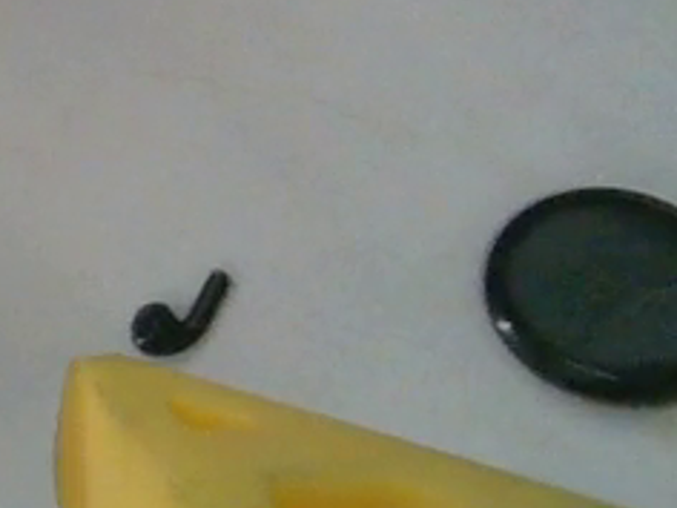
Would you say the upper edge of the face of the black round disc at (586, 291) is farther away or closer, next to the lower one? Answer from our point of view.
Farther away.

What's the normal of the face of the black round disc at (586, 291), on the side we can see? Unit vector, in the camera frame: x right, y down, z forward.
(-0.25, -0.22, -0.94)

